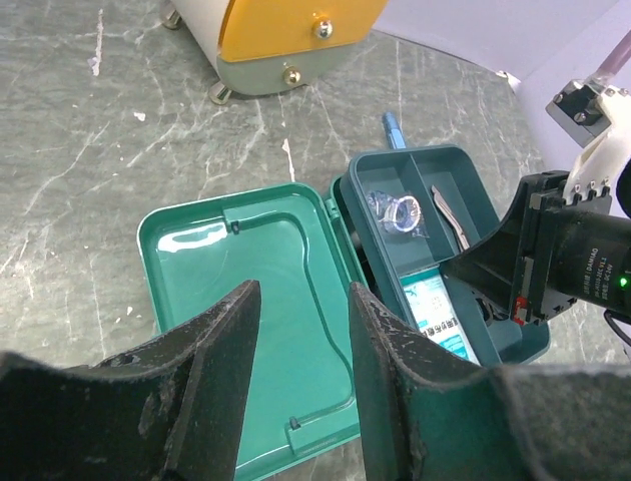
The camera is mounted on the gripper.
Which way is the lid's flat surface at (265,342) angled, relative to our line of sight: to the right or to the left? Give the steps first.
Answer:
Normal (right, down, forward): (0.28, -0.34, -0.90)
Result: Right.
